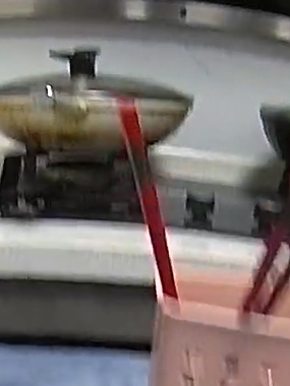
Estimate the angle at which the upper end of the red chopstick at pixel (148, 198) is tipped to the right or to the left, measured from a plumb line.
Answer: left by 16 degrees
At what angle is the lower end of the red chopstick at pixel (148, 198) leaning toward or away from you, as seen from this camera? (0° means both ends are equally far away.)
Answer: away by 16 degrees
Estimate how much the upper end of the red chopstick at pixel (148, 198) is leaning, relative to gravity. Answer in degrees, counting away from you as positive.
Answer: -5
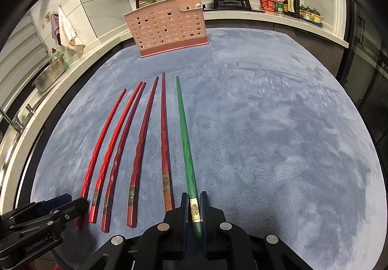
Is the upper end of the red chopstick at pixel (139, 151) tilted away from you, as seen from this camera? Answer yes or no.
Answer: yes
